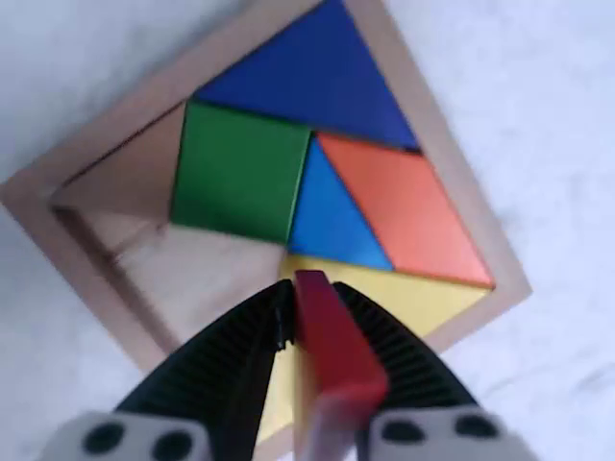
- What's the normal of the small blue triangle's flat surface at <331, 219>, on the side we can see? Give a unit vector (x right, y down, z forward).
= (0.16, 0.26, -0.95)
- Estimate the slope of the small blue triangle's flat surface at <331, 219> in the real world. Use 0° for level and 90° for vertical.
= 2°
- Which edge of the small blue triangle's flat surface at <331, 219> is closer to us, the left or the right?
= the left edge
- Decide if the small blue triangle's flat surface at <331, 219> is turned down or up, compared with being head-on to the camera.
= down
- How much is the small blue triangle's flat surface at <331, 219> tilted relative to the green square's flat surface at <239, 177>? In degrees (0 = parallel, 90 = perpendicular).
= 1°
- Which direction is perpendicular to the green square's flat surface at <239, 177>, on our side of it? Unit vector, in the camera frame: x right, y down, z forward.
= (0.13, 0.26, -0.96)
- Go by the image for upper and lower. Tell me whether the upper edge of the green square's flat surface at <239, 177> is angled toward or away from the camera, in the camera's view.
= toward the camera
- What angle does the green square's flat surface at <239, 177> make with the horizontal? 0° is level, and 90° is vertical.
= 2°
